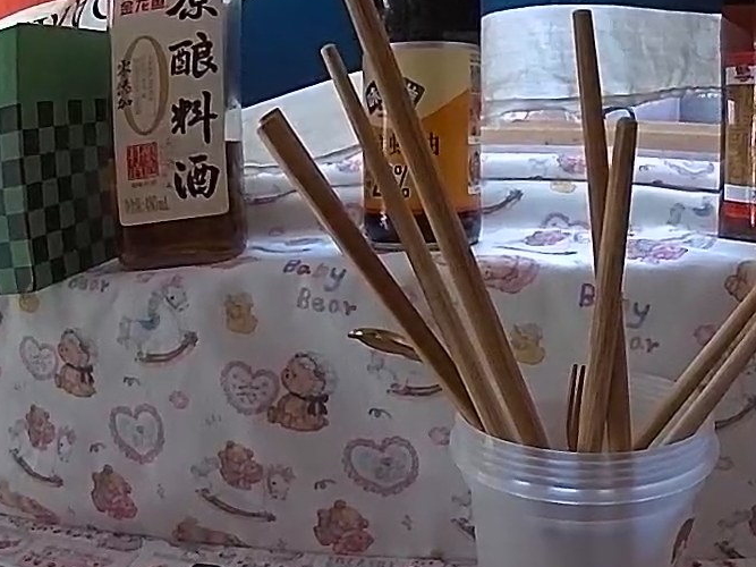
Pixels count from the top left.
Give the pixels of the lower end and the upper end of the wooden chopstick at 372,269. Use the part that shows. 484,423 and 264,115
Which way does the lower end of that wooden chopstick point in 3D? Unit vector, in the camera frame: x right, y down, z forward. x=0.58, y=0.79, z=0.18
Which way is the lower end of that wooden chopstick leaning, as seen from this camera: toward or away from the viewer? away from the viewer
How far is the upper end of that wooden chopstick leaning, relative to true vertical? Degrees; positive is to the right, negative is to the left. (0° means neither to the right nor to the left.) -33
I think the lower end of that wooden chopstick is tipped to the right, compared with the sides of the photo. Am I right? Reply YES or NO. YES
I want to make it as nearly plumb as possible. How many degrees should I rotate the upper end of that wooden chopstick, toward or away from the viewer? turn it 3 deg away from the viewer
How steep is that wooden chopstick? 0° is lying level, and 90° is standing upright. 57 deg
